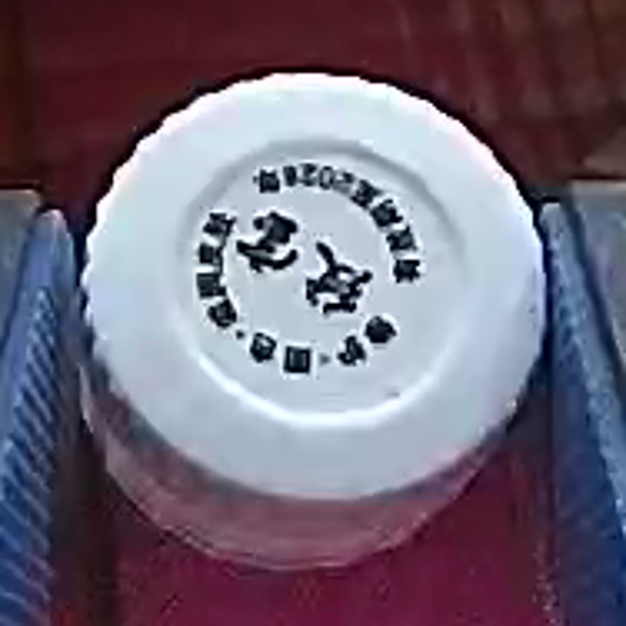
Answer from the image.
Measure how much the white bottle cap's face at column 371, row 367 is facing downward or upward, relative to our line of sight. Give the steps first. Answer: Normal (right, down, forward): x=0.13, y=-0.36, z=-0.92
Result: upward by 20 deg
